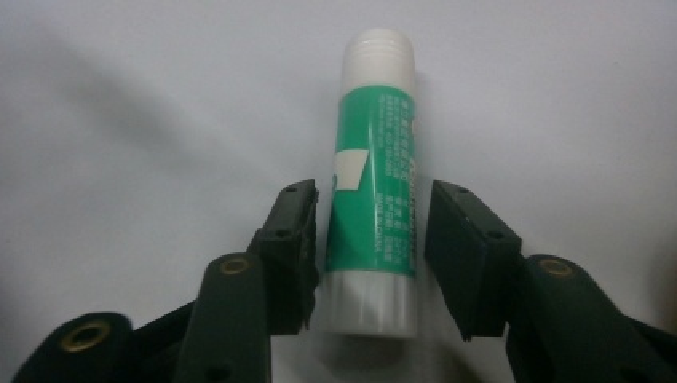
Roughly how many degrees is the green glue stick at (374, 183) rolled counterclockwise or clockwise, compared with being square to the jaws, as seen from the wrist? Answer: Clockwise by 6°.
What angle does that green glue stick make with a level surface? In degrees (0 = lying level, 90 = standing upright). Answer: 1°.
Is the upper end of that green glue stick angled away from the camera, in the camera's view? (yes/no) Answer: Yes.
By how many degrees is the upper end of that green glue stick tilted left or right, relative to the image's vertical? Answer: Right by 3°.
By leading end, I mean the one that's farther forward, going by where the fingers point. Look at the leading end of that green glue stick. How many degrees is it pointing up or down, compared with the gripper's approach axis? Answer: Up by 49°.
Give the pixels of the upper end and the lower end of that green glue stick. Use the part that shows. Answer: (381, 29) and (367, 334)
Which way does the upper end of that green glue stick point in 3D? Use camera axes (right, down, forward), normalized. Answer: (0.08, -0.92, 0.39)
